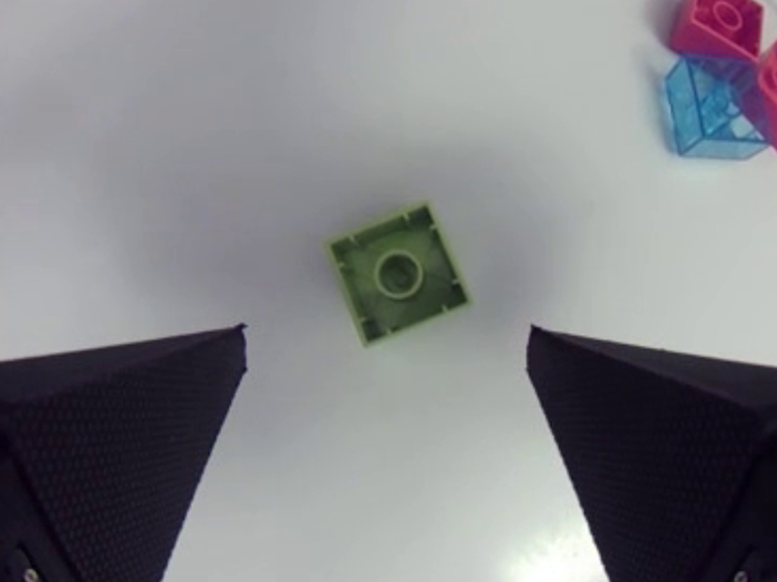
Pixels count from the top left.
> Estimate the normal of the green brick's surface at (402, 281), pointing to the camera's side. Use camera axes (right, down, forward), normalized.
[-0.18, -0.07, -0.98]
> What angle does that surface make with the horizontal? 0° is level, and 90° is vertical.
5 degrees
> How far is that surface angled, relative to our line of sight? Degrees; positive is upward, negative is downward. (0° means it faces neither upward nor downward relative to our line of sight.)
5
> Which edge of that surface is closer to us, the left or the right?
Right
